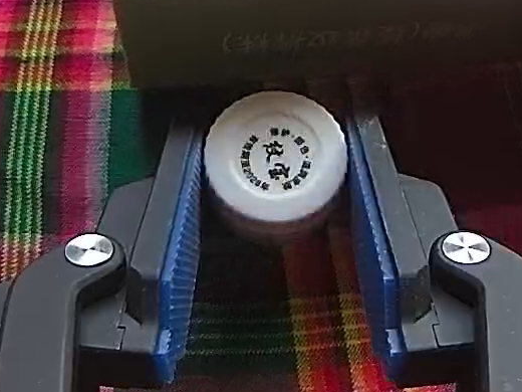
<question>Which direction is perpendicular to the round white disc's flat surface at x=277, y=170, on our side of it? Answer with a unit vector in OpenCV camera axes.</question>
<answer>[-0.04, -0.29, -0.96]</answer>
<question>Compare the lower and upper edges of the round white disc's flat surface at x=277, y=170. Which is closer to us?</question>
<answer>The lower edge</answer>
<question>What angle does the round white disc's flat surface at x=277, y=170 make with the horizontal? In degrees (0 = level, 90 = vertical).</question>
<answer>6 degrees</answer>
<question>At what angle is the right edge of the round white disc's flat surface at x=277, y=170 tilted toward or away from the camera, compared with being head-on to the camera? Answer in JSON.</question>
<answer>{"direction": "toward", "degrees": 1}</answer>
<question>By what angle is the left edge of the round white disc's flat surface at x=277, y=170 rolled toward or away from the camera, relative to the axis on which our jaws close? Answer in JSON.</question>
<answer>{"direction": "away", "degrees": 2}</answer>
